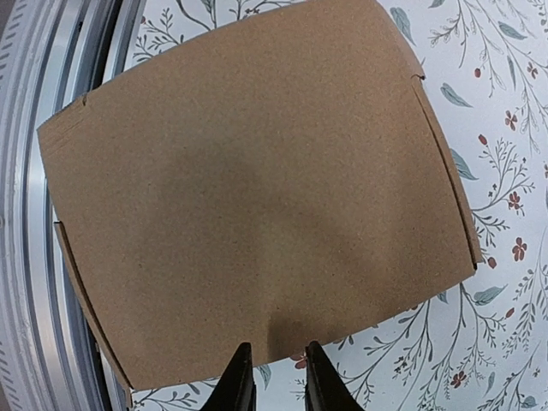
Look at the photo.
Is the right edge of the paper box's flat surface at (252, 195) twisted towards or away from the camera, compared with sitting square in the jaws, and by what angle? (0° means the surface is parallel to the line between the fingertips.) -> 1° towards
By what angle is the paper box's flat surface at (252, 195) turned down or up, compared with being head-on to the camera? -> 0°
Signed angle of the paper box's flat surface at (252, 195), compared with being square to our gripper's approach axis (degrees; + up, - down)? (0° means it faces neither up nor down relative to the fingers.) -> 23
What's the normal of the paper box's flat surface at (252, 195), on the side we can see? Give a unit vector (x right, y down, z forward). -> (-0.03, 0.03, -1.00)
